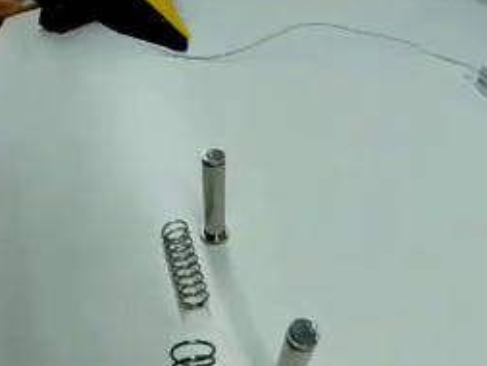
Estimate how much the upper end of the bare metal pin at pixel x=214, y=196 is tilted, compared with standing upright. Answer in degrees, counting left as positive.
1
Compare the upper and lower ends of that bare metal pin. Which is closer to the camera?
upper
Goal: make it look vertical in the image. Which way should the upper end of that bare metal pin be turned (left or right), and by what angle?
turn it 1° right
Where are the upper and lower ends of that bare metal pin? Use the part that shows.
x=213, y=149 and x=215, y=243
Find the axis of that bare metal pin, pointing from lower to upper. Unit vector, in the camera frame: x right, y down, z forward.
x=0.03, y=-0.75, z=-0.66
